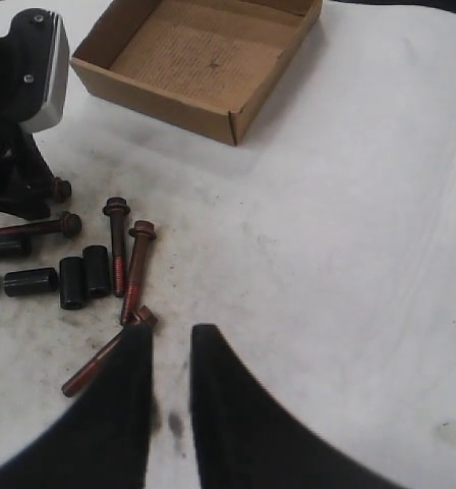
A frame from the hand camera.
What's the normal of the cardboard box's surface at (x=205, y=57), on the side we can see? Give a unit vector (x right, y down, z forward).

[-0.10, -0.42, -0.90]

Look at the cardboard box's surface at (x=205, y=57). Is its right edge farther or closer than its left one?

closer

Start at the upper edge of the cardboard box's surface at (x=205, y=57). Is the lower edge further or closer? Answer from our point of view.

closer

